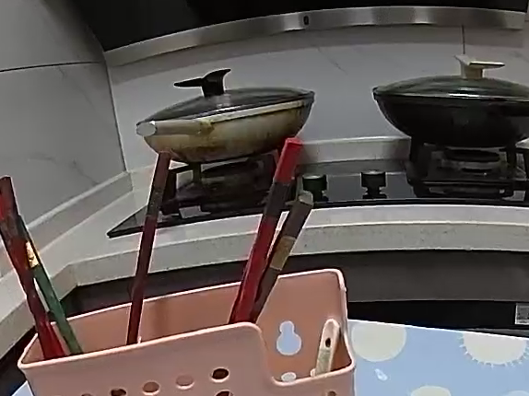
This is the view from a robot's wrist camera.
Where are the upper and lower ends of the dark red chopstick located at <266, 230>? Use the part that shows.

<297, 138> and <238, 324>

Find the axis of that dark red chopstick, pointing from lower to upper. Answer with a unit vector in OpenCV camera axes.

(0.26, -0.92, -0.29)

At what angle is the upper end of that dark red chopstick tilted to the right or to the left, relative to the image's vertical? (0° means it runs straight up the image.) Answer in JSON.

{"direction": "right", "degrees": 18}

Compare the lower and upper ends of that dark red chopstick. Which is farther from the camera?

lower

